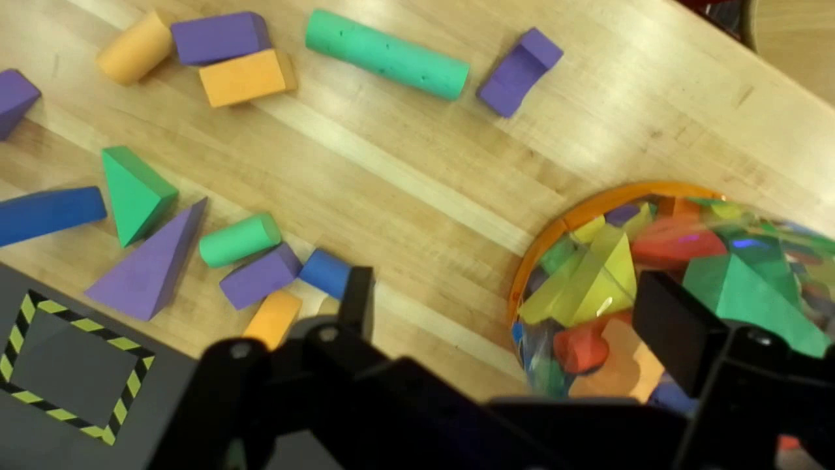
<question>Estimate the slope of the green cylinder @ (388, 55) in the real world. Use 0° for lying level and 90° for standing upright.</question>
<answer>3°.</answer>
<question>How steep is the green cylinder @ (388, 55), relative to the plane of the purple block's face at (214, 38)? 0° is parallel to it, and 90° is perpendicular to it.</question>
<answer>4°.</answer>
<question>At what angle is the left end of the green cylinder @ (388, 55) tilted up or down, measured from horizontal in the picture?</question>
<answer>21° up.</answer>
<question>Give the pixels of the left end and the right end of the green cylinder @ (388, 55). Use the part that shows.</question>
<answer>(308, 24) and (463, 85)</answer>
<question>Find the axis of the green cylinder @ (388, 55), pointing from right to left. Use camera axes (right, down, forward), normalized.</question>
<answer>[-0.93, -0.36, -0.02]</answer>
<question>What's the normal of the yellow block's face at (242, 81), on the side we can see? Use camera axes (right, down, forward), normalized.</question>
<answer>[-0.03, 0.33, -0.94]</answer>
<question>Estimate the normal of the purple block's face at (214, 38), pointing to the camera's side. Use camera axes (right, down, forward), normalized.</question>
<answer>[0.00, 0.25, -0.97]</answer>
